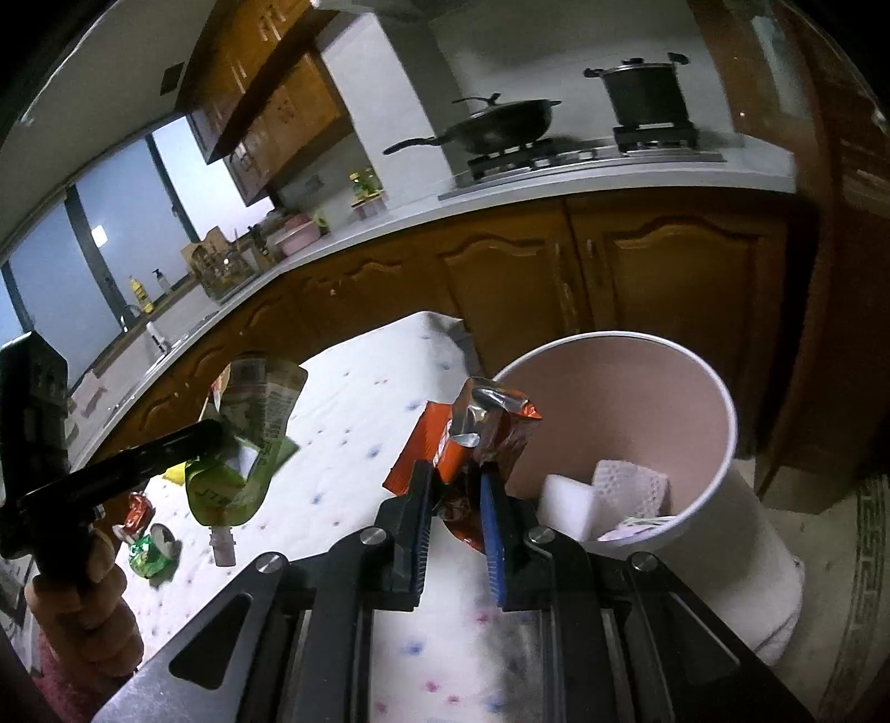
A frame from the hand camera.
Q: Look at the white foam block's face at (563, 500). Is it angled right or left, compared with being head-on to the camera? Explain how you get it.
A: Normal (right, down, forward): (-0.65, -0.49, -0.59)
Result: Left.
